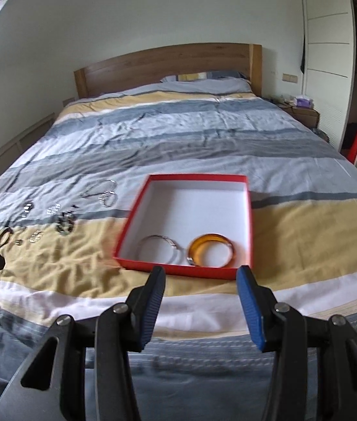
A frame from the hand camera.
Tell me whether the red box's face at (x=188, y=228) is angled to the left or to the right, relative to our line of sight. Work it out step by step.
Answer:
Normal (right, down, forward): x=-0.15, y=-0.70, z=-0.70
Result: left
